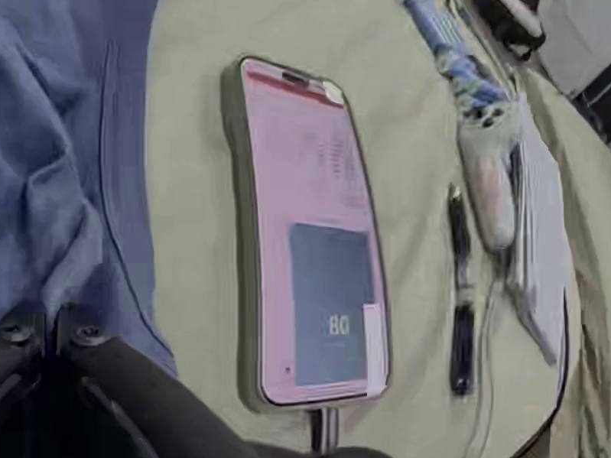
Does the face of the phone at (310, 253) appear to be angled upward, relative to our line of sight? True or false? true
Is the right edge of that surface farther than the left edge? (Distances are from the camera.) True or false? true
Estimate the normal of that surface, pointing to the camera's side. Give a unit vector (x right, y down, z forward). [0.64, -0.35, -0.68]
